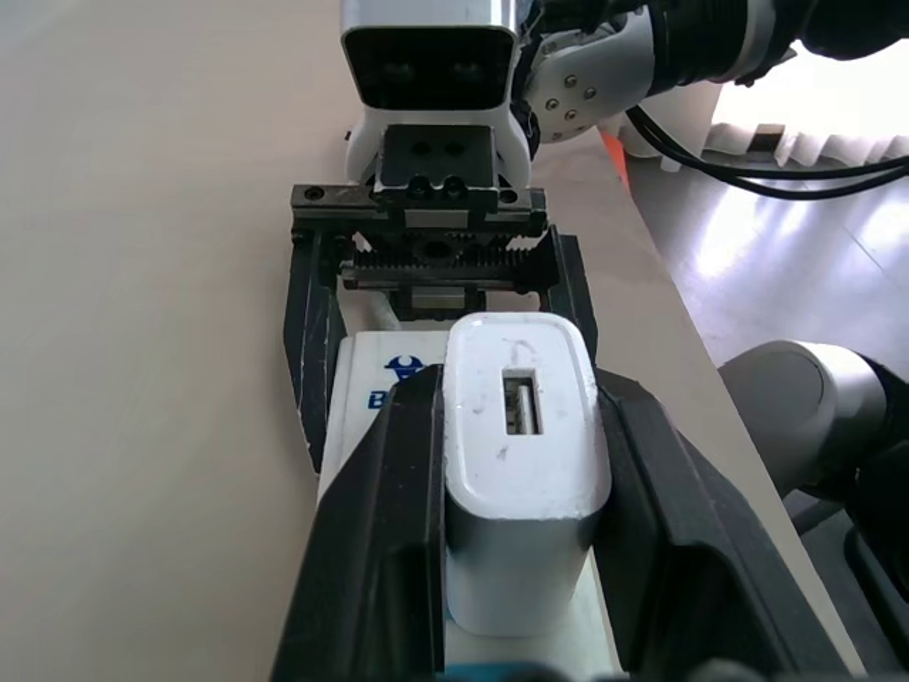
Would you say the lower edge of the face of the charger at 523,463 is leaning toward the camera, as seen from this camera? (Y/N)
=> Y
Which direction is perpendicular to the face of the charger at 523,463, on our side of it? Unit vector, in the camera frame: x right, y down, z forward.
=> [0.03, -0.71, -0.71]
